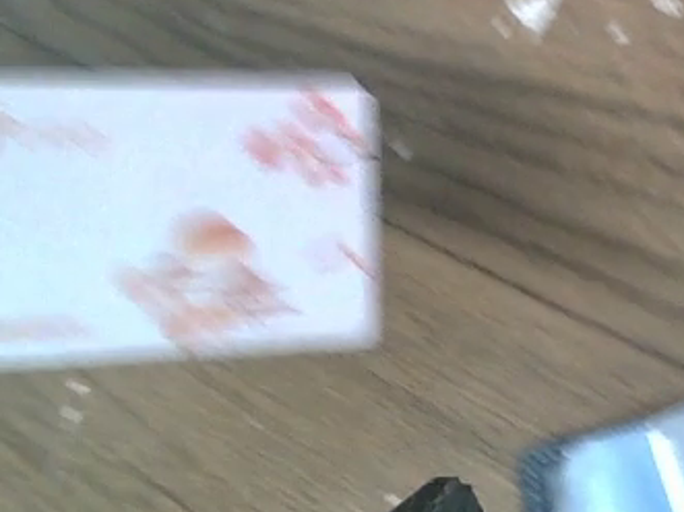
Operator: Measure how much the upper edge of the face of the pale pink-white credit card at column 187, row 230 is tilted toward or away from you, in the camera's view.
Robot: Away by 13 degrees
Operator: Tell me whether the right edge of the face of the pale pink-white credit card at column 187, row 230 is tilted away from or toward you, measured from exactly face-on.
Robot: Toward
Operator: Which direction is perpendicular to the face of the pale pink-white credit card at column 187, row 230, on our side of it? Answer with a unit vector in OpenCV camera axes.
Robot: (-0.11, -0.19, -0.98)
